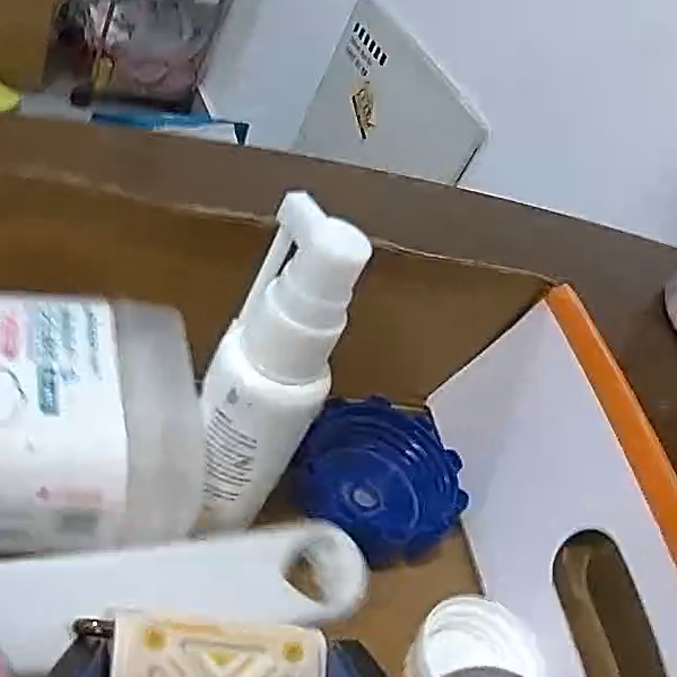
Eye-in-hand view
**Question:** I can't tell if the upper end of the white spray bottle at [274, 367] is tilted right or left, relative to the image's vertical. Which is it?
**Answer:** right

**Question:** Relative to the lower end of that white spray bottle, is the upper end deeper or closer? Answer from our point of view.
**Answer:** closer

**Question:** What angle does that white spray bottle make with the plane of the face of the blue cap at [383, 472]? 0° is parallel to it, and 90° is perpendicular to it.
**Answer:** 68 degrees

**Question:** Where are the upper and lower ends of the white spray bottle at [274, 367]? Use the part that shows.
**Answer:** [330, 201] and [217, 533]

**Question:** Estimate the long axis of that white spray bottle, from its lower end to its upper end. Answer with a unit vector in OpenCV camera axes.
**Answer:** [0.32, -0.87, -0.38]

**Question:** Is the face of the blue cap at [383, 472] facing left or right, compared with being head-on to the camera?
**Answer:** right

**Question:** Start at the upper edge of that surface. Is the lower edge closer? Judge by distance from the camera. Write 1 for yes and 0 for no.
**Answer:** 1

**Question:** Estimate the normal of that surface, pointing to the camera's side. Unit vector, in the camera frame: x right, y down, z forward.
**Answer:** [0.36, -0.64, -0.68]

